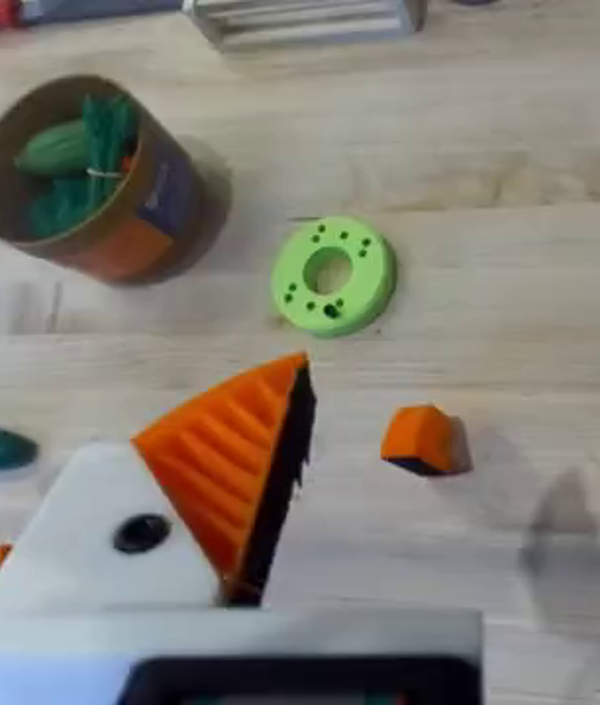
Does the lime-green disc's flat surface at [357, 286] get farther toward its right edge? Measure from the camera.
no
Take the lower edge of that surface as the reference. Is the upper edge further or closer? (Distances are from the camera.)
further
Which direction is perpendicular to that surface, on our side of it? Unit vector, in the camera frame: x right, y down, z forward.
(-0.44, -0.28, -0.85)
